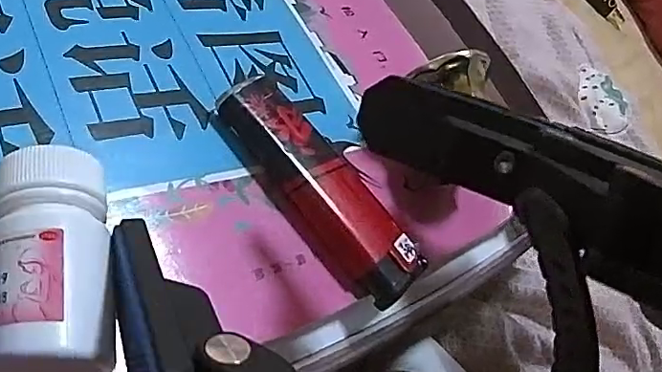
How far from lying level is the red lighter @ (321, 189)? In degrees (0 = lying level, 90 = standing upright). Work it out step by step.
Ends: lower (401, 296); upper (235, 85)
Axis, upper to lower (right, down, forward): [0.64, 0.77, -0.05]
Up: [0.55, -0.49, -0.68]
Result: 1°

